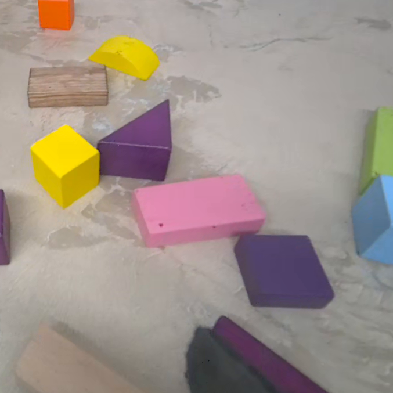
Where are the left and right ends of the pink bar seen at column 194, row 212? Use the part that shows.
column 134, row 220 and column 261, row 203
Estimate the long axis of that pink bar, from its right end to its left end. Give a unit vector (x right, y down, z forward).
[-0.91, 0.16, -0.37]
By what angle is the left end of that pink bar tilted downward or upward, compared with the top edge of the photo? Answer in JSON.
{"direction": "down", "degrees": 8}
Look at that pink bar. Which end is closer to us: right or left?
left
